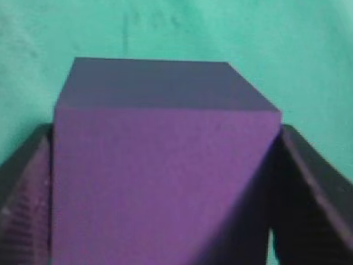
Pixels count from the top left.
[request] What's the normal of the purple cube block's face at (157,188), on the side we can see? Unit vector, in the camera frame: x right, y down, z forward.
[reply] x=0.15, y=0.34, z=-0.93
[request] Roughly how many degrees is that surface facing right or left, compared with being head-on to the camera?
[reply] Right by 7°.
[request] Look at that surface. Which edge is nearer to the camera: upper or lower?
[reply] Upper.
